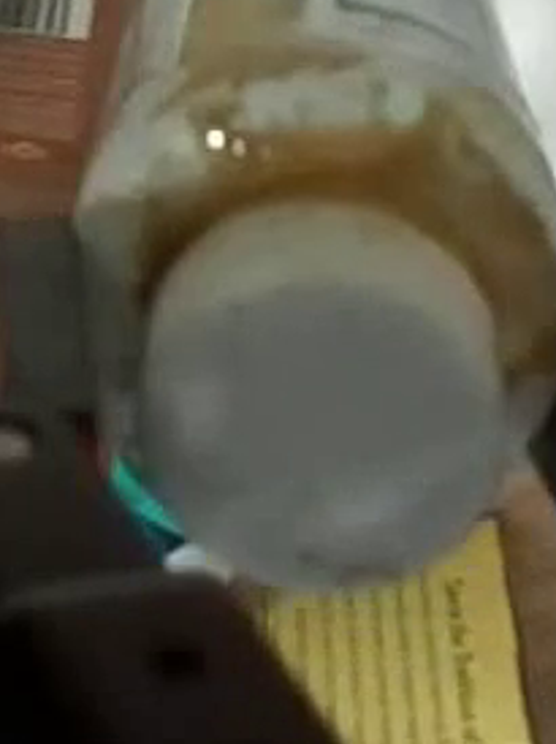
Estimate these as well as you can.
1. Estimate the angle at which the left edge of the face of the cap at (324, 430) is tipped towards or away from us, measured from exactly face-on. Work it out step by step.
Normal (right, down, forward): x=0.06, y=0.35, z=-0.93
Result: Towards by 5°
